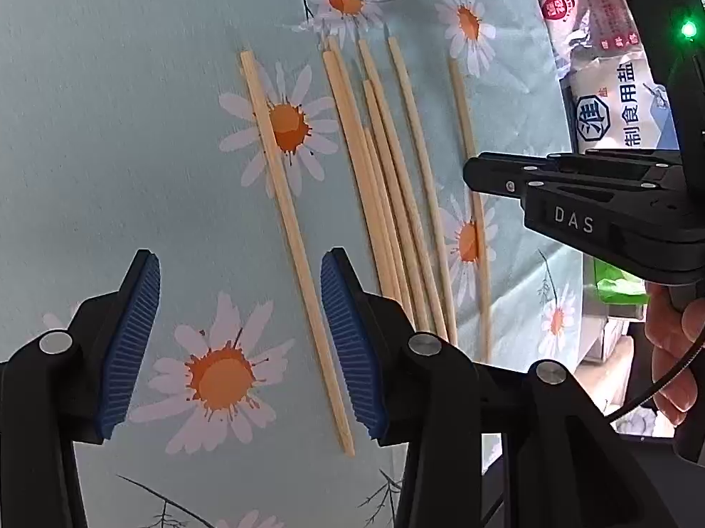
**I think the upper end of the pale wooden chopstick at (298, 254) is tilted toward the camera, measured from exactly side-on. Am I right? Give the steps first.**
Ends: upper (244, 50); lower (348, 456)
Axis, lower to upper (right, down, forward): [-0.22, -0.93, -0.30]
Result: yep

